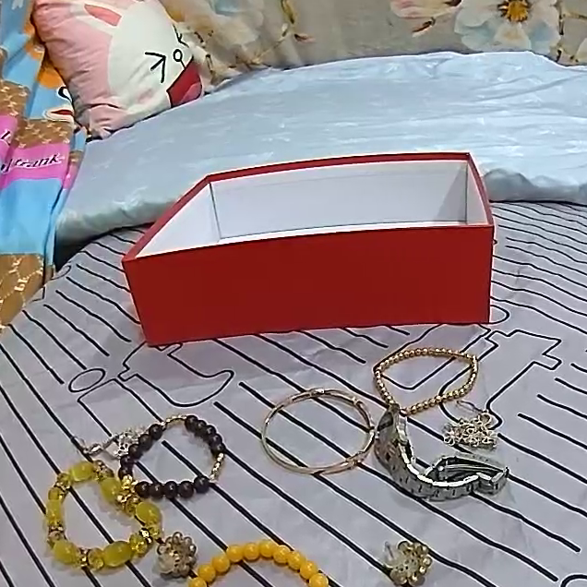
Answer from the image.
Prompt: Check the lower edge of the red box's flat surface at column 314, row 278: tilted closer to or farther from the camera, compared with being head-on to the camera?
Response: farther from the camera

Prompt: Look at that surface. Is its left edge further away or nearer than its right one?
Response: further away

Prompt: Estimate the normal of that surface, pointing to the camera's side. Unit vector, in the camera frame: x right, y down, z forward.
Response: [-0.16, 0.49, -0.86]

